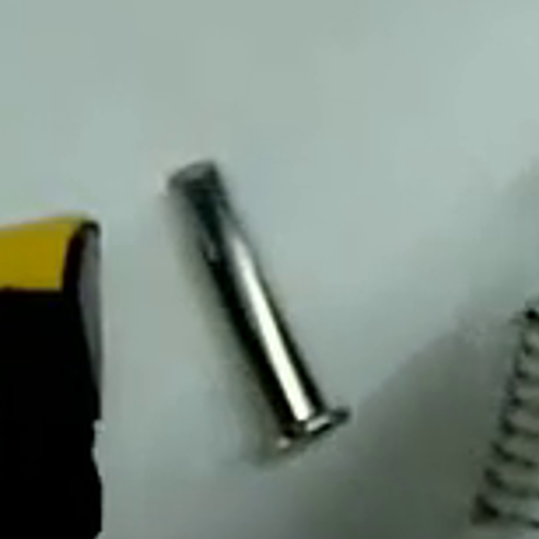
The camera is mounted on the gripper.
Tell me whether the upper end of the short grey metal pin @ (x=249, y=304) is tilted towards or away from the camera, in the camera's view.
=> Away
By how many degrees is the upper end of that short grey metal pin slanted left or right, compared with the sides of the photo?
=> 24° left
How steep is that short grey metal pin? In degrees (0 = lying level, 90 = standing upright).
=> 0°
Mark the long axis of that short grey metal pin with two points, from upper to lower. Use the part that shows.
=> (x=190, y=163) and (x=313, y=440)
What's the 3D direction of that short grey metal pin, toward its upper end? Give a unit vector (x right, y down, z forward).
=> (-0.38, -0.91, 0.19)
